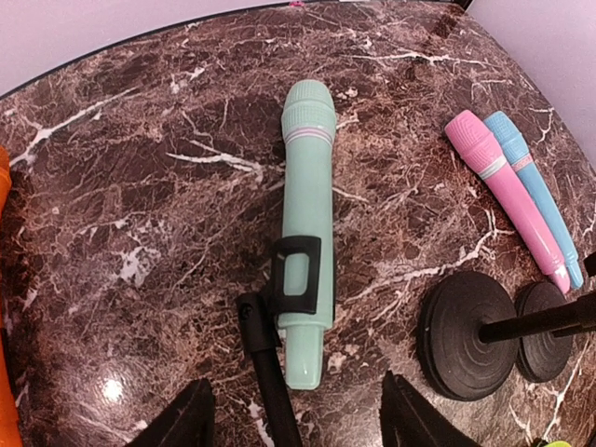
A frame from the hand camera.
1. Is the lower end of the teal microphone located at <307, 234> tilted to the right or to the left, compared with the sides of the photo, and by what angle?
1 degree left
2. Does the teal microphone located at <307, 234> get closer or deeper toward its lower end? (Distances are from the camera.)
closer
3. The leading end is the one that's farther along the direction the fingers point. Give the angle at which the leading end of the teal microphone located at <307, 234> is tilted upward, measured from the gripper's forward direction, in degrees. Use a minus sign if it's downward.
41
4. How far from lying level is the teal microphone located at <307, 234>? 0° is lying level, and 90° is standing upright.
4 degrees
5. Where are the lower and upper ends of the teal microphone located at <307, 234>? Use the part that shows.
<303, 389> and <309, 80>
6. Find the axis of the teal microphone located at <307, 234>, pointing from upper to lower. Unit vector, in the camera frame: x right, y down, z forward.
(-0.03, 0.90, -0.43)
